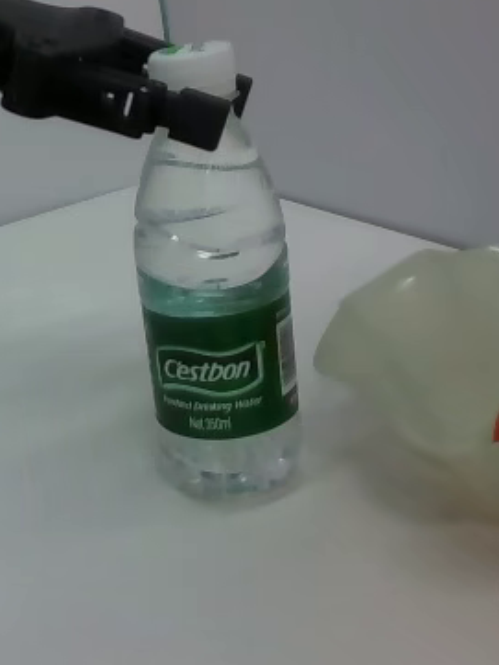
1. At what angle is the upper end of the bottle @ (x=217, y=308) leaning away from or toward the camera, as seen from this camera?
16 degrees toward.
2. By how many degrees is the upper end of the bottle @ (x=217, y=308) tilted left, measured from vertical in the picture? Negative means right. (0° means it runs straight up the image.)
4
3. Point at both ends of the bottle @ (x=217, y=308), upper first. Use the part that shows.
(x=203, y=116) and (x=232, y=497)
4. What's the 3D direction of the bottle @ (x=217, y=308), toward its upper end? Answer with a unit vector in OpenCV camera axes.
[-0.06, -0.96, -0.28]
